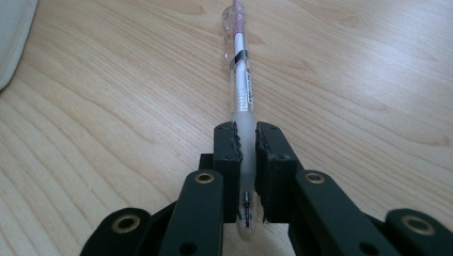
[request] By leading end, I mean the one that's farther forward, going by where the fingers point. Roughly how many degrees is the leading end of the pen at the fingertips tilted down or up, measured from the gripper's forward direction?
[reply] up by 47 degrees
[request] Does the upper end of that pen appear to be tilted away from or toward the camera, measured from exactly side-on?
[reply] away
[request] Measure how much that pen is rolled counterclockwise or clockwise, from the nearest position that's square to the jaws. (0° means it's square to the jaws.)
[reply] counterclockwise by 4 degrees
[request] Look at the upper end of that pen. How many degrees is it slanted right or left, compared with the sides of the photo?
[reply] left by 6 degrees
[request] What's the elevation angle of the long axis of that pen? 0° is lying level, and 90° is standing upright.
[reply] 3 degrees
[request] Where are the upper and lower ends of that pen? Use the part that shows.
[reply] <232, 0> and <254, 234>
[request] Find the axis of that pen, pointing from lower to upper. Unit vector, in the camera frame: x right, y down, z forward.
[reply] x=-0.05, y=-0.90, z=0.43
